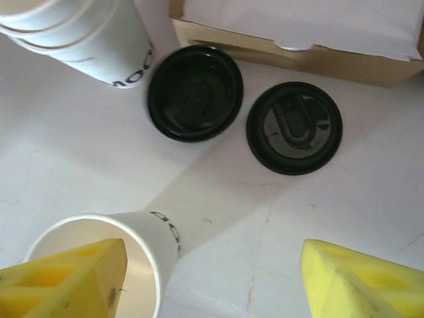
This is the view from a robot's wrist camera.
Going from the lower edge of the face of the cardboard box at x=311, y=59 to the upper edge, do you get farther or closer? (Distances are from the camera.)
closer
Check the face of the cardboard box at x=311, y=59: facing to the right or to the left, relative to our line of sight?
left
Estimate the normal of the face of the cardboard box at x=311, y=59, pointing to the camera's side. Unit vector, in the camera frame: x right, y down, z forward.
[-0.22, 0.97, 0.02]
